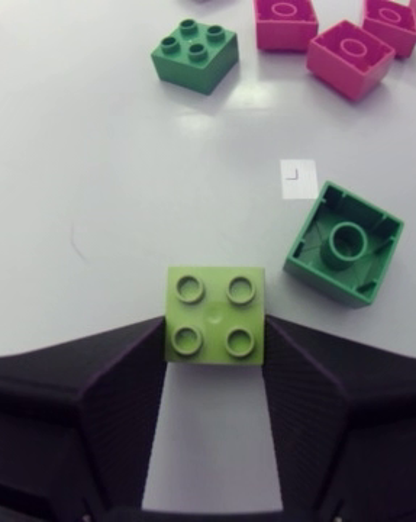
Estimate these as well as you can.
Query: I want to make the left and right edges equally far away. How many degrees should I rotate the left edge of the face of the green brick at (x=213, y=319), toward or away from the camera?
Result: turn it 4° toward the camera
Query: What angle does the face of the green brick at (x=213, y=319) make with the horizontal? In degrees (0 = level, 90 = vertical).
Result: 4°
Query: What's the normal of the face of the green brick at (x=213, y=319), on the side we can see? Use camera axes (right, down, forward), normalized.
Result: x=-0.09, y=-0.17, z=-0.98
